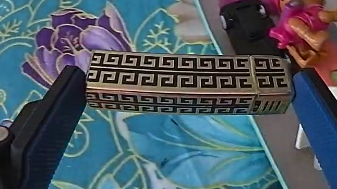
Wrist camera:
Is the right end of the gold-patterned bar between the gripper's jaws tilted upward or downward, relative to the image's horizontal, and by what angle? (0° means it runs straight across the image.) 1° down
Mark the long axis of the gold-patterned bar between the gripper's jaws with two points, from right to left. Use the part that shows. (292, 83) and (86, 79)
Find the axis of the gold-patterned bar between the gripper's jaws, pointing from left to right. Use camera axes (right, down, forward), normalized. x=1.00, y=0.03, z=-0.03
